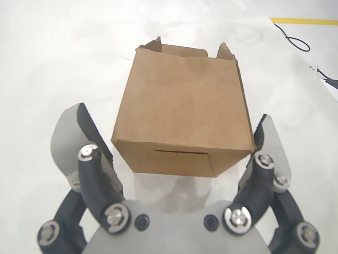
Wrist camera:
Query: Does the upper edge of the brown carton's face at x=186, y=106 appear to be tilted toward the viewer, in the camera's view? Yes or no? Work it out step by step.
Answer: Normal (right, down, forward): x=-0.02, y=-0.47, z=-0.88
Result: No
